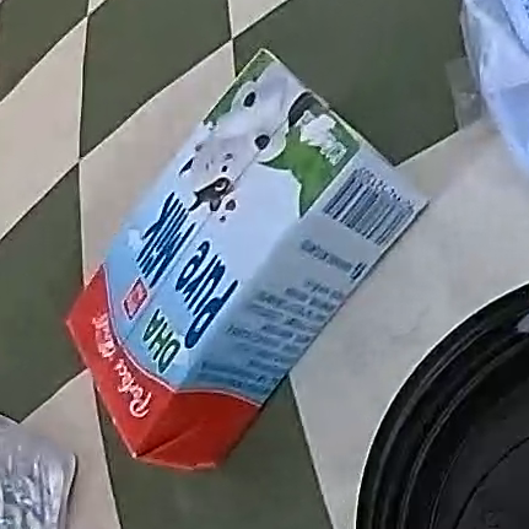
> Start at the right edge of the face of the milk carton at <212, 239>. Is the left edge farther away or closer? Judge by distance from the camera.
farther away
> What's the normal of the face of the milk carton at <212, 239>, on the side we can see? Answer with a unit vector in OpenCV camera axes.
[-0.62, -0.23, -0.75]
